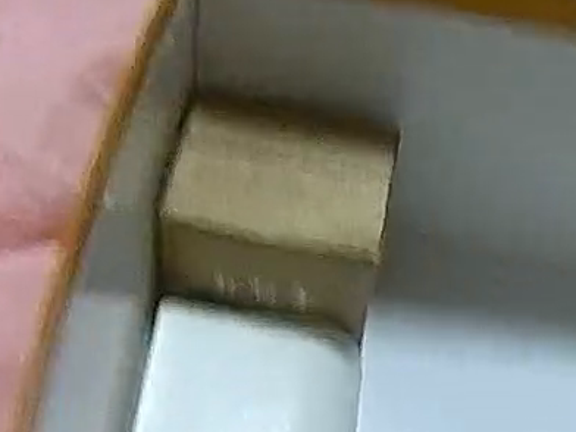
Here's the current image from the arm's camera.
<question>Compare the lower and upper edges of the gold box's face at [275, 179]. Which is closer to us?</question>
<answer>the lower edge</answer>
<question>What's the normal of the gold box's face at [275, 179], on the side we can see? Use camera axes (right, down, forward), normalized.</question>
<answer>x=0.08, y=-0.57, z=-0.82</answer>
